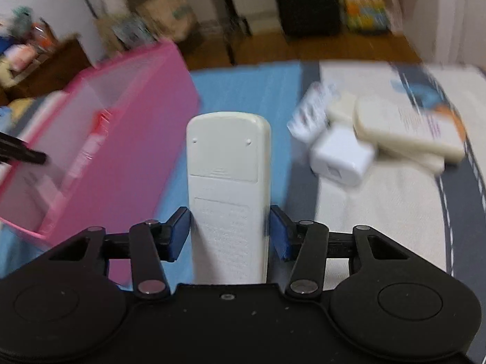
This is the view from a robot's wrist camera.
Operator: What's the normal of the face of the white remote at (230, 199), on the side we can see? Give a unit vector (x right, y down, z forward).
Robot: [-0.29, 0.12, -0.95]
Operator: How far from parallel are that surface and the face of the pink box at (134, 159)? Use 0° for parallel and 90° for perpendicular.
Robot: 89°
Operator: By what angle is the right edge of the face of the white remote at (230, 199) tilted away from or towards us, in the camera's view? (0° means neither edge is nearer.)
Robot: 20° towards
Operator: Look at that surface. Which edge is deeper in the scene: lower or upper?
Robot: Lower
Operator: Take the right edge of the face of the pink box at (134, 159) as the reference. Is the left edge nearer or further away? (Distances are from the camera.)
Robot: Nearer
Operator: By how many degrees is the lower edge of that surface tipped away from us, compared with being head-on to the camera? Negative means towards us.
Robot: -4
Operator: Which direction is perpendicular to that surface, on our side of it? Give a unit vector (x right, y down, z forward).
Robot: [0.95, -0.02, -0.31]
